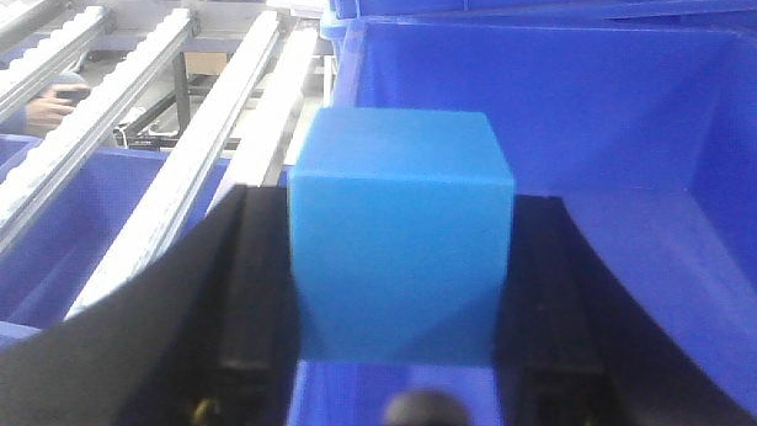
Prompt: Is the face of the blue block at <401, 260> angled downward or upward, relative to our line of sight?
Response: downward

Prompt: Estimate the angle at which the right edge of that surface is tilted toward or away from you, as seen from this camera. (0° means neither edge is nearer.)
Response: 2 degrees away from me

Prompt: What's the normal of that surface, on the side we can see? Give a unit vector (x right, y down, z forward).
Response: [-0.01, 0.53, -0.85]

